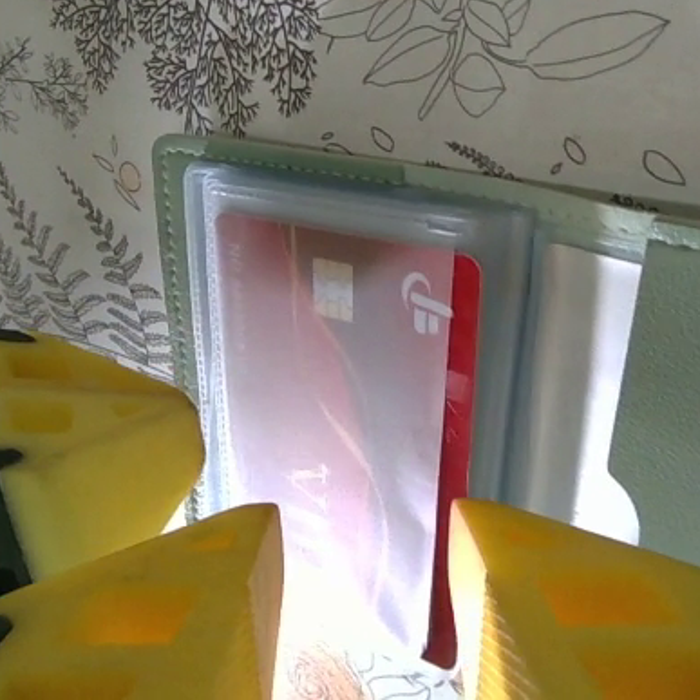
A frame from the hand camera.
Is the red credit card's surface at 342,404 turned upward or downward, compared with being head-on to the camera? downward
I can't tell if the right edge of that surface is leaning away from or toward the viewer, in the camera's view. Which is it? toward the viewer
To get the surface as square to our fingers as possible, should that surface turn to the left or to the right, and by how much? turn it 35° to the right
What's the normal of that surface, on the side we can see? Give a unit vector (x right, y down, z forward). x=-0.57, y=0.39, z=-0.72
